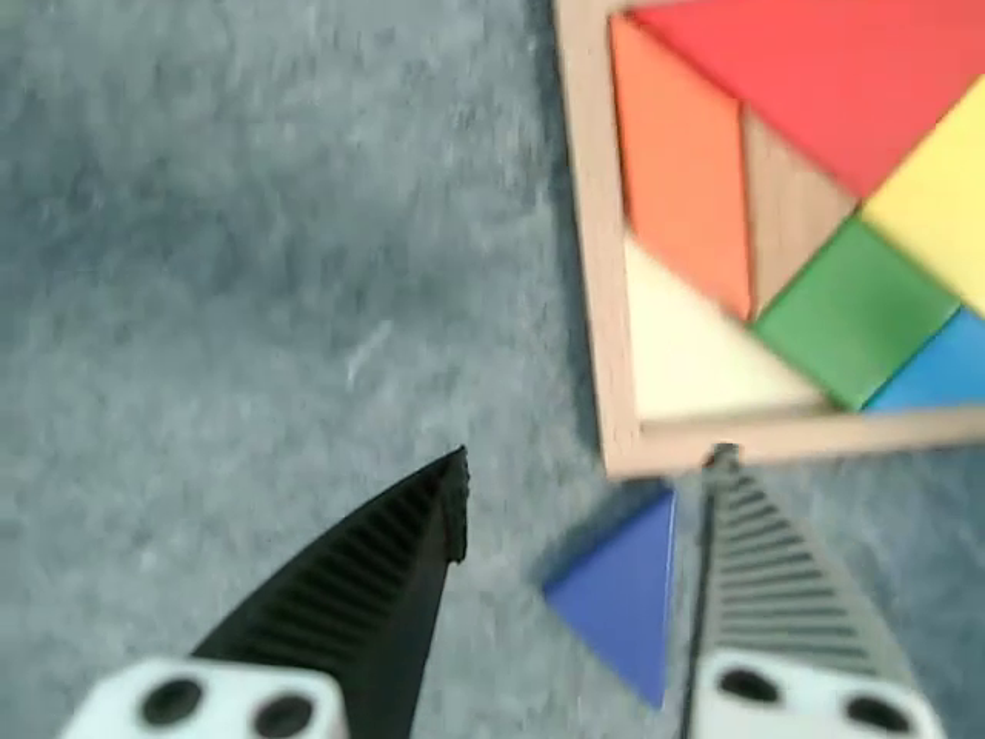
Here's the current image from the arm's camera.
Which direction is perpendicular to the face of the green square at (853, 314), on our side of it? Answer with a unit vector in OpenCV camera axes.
[-0.04, 0.27, -0.96]

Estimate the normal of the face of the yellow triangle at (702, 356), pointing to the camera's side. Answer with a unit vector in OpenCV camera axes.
[-0.06, 0.26, -0.96]

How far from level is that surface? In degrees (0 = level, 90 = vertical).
1°

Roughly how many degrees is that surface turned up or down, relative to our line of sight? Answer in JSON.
{"direction": "down", "degrees": 15}

